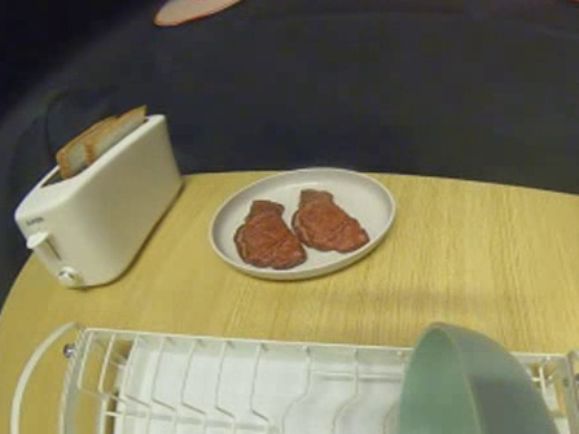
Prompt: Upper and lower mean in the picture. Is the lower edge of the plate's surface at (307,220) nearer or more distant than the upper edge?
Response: nearer

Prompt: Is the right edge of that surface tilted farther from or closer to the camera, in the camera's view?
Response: closer

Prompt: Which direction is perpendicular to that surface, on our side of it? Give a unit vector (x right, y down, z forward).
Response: [-0.16, -0.67, -0.72]

